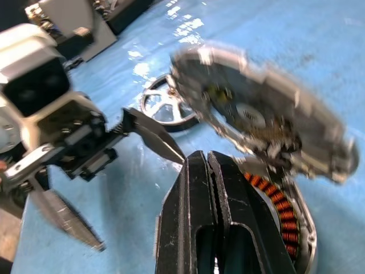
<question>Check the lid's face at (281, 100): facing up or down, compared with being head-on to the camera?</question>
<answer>down</answer>
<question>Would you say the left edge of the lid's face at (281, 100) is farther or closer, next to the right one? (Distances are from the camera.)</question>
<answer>farther</answer>
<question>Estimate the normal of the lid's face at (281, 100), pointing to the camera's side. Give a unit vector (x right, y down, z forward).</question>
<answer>(-0.57, 0.82, -0.09)</answer>
